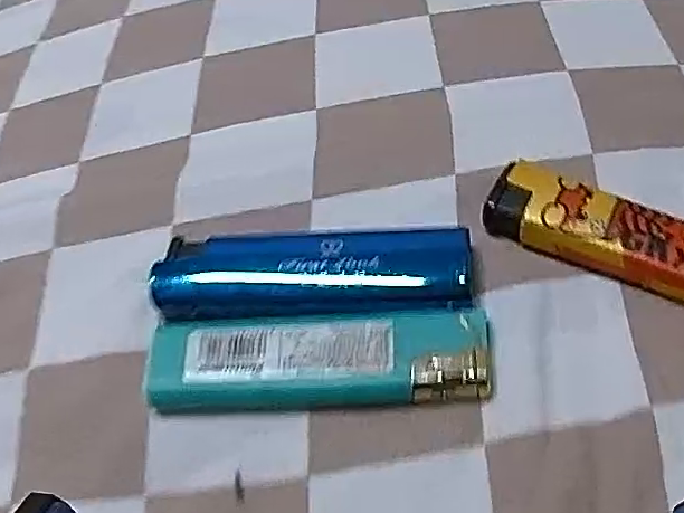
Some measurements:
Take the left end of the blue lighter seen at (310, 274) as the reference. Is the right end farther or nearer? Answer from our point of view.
Nearer.
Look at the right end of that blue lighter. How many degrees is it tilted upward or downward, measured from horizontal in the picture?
3 degrees up.
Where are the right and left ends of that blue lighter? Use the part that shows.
(472, 266) and (149, 284)
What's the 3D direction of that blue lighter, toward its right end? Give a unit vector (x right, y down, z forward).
(0.99, -0.06, -0.14)
